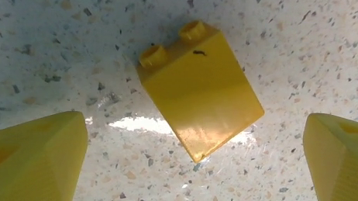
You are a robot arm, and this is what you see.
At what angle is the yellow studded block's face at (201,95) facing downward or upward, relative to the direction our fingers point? 18 degrees upward.
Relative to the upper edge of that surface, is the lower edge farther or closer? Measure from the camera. Farther.
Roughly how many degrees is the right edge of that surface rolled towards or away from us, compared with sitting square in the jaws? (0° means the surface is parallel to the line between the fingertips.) 17 degrees away from us.
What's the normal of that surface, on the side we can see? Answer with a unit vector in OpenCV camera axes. x=0.24, y=0.40, z=-0.88
